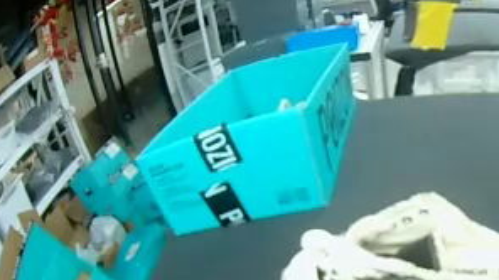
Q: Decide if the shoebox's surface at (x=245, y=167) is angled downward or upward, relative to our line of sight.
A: downward
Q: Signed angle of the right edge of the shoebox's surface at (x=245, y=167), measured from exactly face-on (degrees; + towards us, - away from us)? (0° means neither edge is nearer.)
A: 20
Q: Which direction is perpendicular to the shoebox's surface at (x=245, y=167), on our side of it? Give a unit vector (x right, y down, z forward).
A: [-0.30, 0.46, -0.84]
